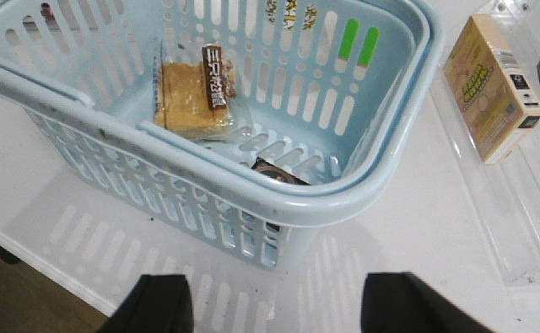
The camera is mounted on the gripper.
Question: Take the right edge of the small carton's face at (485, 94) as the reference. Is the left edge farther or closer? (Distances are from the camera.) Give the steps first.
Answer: Normal (right, down, forward): x=-0.99, y=0.03, z=-0.12
Result: farther

